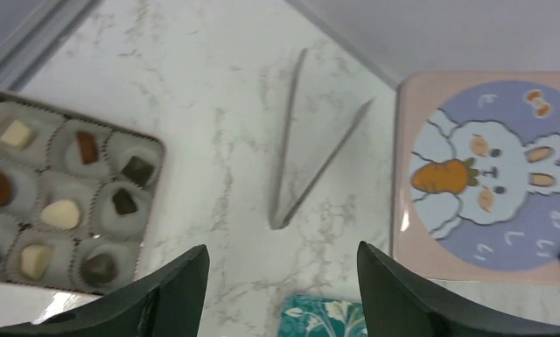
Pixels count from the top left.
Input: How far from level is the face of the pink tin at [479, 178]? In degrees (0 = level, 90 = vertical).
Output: 34 deg
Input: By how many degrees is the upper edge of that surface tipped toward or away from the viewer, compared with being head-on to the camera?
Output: 6 deg away from the viewer
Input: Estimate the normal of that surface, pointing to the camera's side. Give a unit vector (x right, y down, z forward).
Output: [-0.18, -0.14, -0.97]
